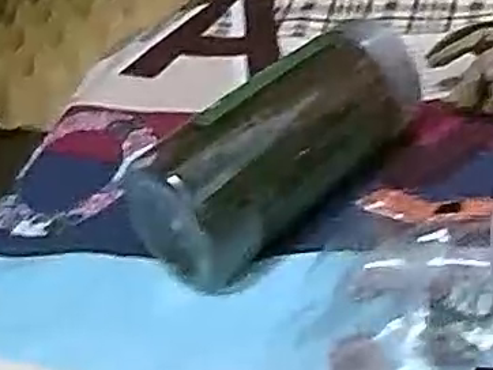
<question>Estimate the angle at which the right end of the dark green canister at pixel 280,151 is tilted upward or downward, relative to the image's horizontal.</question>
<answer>up by 37°</answer>
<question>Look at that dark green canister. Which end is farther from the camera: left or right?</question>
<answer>right</answer>
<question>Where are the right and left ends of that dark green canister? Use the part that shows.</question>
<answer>416,52 and 149,255</answer>
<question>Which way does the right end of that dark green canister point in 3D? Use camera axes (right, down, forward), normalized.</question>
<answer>[0.71, -0.53, 0.47]</answer>
